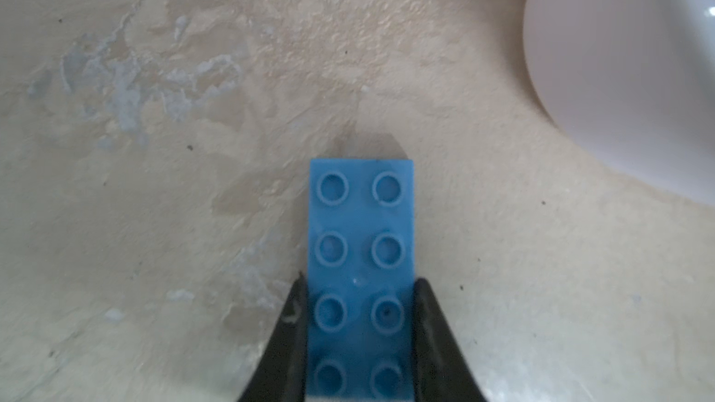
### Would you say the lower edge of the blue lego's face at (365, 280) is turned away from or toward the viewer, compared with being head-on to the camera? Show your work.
Normal (right, down, forward): [-0.04, 0.09, -1.00]
Result: Away from the viewer

